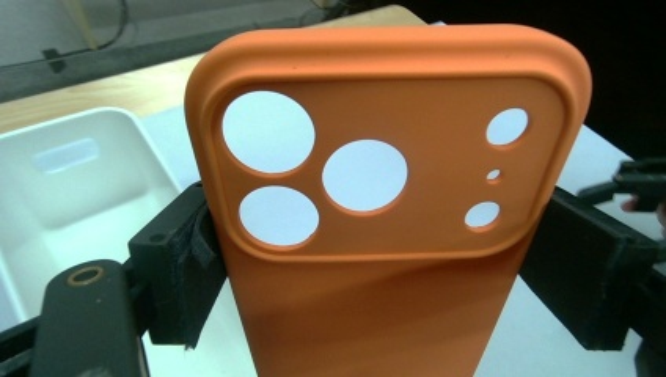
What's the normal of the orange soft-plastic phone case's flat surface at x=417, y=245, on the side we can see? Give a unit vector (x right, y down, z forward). (0.00, 0.52, -0.86)
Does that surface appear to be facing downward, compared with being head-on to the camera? Yep
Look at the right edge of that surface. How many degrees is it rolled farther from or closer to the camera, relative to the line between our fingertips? 0°
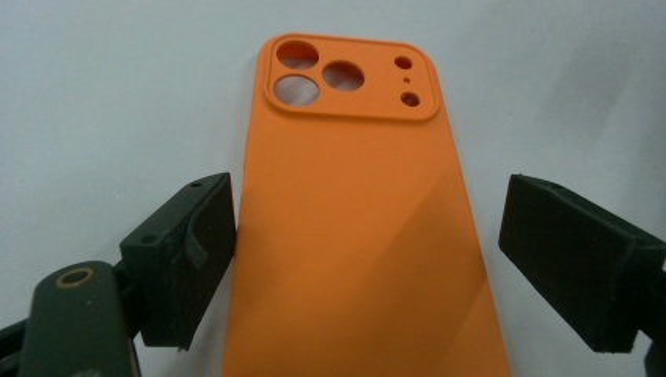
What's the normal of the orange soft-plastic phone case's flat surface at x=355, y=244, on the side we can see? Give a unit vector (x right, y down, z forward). (0.11, -0.46, -0.88)
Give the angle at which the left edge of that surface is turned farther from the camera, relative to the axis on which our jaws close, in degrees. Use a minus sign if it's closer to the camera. -6
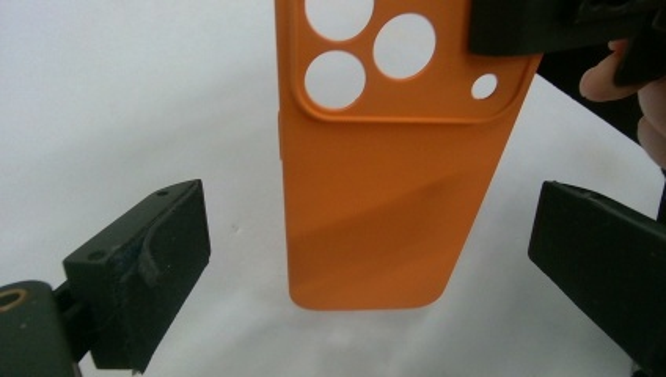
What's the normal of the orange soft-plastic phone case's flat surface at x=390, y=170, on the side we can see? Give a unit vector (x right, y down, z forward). (0.07, 0.63, -0.77)
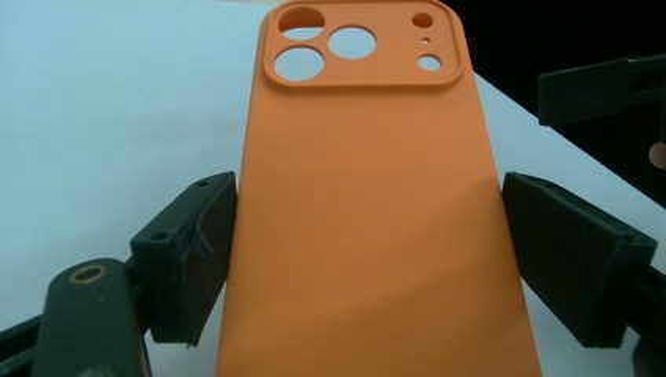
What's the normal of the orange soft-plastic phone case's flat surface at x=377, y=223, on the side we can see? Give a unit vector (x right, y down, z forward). (0.02, -0.37, -0.93)
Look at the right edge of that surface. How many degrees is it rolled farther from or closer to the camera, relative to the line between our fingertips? 1° farther from the camera
